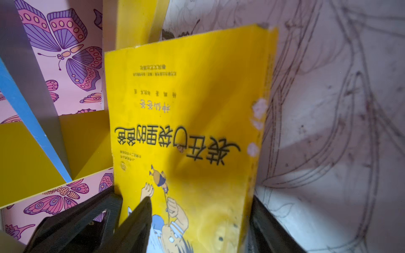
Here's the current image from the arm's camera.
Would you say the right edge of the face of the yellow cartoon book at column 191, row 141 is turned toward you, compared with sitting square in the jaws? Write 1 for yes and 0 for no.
1
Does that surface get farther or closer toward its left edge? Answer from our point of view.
farther
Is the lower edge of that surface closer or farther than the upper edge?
farther
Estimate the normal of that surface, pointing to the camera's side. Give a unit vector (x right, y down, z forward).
x=-0.51, y=0.18, z=-0.84
